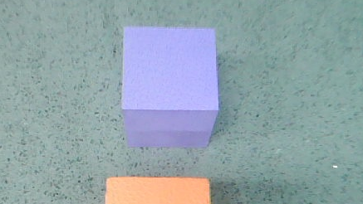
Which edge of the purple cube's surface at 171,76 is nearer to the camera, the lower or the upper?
lower
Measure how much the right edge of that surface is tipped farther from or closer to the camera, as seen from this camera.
1 degree farther
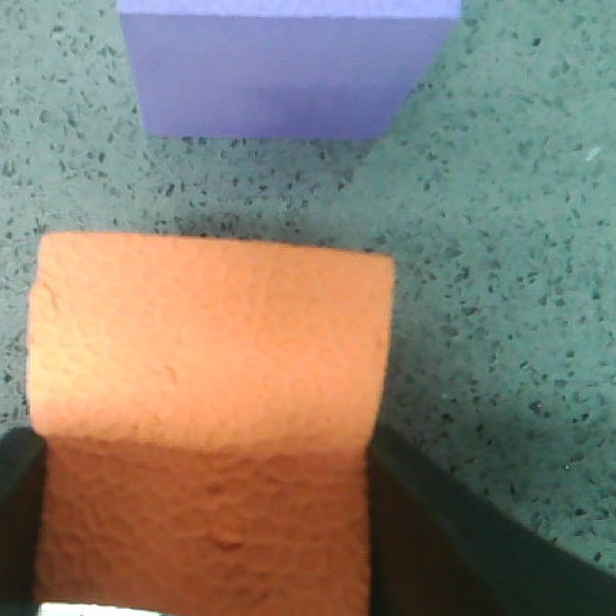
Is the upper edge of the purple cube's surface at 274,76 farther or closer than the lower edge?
closer
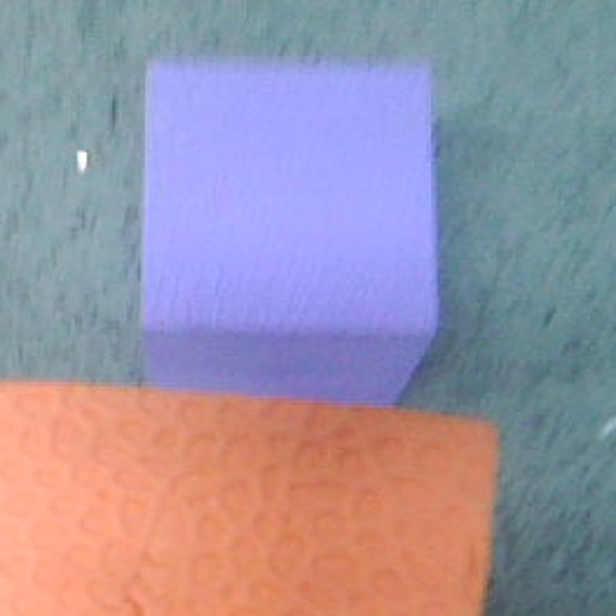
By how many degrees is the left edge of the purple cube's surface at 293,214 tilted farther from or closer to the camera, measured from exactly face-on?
3 degrees closer
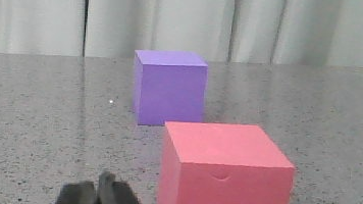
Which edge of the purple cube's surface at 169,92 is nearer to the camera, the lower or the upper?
upper
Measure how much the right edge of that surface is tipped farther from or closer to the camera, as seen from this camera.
10 degrees farther
